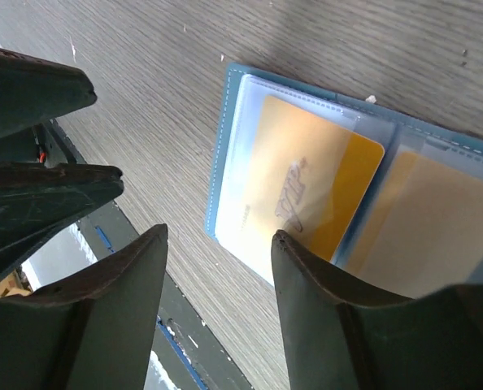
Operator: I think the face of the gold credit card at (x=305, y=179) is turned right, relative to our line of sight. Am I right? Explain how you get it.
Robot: Normal (right, down, forward): [-0.68, 0.26, -0.68]
Result: no
